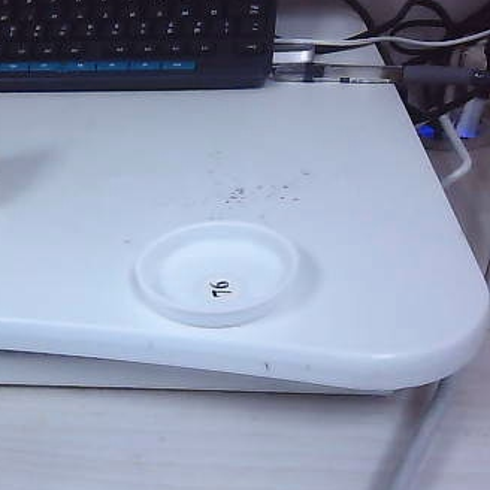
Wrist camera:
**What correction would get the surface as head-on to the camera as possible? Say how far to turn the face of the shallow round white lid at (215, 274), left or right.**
0 degrees

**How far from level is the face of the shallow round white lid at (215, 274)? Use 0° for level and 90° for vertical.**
1 degree

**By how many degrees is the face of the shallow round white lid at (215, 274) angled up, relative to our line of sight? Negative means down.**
54

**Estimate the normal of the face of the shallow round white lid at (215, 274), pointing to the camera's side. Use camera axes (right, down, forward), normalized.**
(0.02, -0.83, -0.55)

